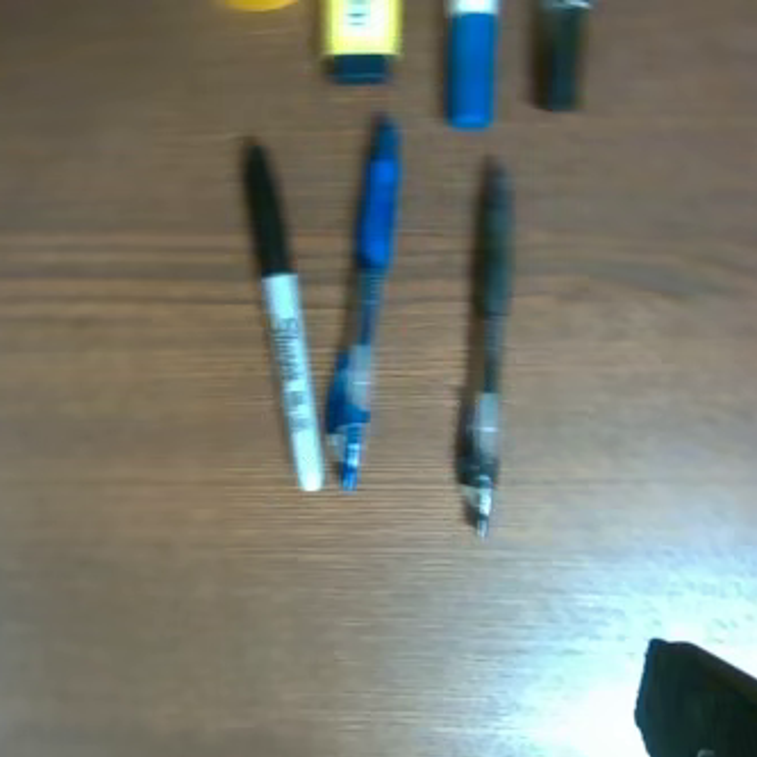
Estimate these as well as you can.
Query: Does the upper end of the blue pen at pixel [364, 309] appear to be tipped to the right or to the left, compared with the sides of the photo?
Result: Right.
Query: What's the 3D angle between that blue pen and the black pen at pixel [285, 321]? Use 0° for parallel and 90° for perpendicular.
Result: 18°.
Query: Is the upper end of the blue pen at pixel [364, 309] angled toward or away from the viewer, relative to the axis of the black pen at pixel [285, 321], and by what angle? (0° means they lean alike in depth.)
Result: Toward by 2°.
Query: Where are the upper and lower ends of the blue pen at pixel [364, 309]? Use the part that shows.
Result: [392, 117] and [338, 488]
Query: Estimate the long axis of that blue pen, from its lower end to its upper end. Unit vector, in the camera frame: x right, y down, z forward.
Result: x=0.15, y=-0.98, z=-0.10
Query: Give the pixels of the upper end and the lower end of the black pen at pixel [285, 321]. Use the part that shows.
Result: [255, 143] and [313, 490]
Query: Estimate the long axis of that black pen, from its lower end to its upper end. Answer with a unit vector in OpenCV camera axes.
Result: x=-0.16, y=-0.99, z=-0.06
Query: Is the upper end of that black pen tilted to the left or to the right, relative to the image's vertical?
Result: Left.
